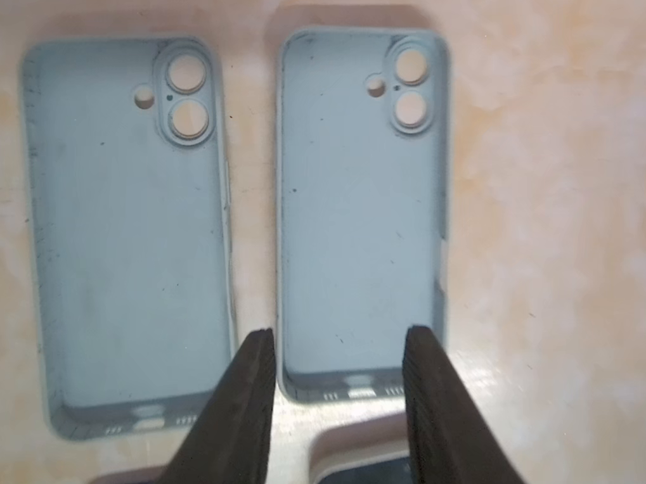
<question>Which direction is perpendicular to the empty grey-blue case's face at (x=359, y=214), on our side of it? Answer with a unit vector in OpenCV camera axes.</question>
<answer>[0.08, 0.31, -0.95]</answer>
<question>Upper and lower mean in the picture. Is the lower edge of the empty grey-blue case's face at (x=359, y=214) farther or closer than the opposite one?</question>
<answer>Farther.</answer>
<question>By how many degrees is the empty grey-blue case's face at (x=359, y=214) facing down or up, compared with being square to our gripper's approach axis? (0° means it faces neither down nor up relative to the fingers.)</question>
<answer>24° up.</answer>
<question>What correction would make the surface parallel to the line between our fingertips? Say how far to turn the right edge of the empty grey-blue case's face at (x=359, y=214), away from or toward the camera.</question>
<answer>Turn it 6° toward the camera.</answer>
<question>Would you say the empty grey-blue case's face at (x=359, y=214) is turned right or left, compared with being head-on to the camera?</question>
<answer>Right.</answer>
